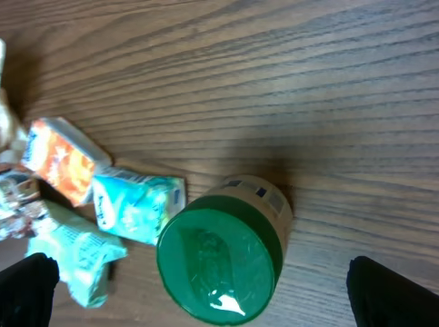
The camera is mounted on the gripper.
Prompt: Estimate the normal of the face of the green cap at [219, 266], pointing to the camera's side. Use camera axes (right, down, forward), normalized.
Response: x=-0.33, y=0.17, z=-0.93

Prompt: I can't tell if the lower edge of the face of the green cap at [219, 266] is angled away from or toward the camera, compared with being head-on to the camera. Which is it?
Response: away from the camera

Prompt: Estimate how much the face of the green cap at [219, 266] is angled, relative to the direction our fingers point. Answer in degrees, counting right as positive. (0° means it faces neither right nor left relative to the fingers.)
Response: -22

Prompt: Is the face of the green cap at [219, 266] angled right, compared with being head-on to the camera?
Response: nope

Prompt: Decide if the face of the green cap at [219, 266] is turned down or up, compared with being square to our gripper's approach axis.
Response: up

